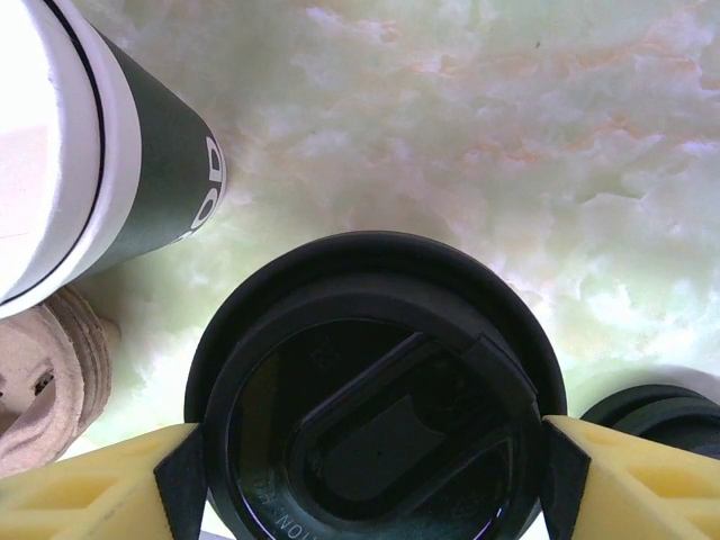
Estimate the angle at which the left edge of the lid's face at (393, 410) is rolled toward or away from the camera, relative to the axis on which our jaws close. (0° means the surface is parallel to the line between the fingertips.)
4° away.

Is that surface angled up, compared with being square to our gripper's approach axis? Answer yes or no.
Yes.

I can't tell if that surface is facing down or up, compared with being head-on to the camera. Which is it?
Down.

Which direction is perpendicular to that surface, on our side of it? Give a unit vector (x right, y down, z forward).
[-0.09, 0.11, -0.99]

